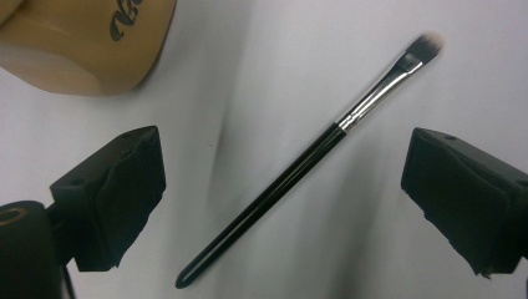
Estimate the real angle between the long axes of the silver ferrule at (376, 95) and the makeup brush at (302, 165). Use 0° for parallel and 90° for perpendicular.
2°
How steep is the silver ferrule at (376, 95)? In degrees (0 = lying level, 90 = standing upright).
2°
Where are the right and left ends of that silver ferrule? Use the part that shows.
(415, 57) and (341, 128)
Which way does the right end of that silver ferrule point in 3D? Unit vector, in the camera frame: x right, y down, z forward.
x=0.70, y=-0.70, z=-0.16
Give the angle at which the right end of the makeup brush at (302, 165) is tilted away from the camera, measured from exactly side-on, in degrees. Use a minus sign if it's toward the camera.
-6
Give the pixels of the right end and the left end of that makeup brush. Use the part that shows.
(437, 34) and (176, 287)
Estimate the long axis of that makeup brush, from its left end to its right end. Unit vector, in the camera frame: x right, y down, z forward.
x=0.70, y=-0.70, z=-0.13
